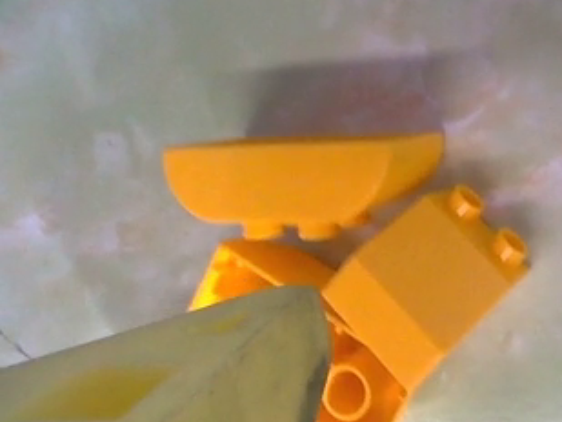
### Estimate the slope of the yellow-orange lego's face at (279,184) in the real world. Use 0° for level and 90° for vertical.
1°

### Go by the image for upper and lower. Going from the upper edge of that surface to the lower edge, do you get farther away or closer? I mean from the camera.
farther away

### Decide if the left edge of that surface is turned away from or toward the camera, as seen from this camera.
away from the camera

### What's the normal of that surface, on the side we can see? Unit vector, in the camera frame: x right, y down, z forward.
(-0.58, 0.16, -0.80)

